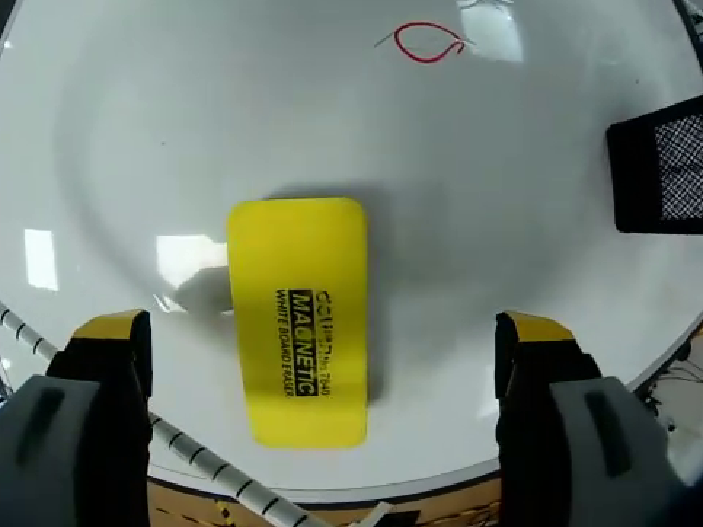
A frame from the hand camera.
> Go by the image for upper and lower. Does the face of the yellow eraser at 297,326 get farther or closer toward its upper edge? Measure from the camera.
closer
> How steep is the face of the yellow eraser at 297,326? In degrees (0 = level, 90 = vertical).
1 deg
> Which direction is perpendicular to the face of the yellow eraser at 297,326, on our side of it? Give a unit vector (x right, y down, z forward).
x=0.08, y=0.17, z=-0.98
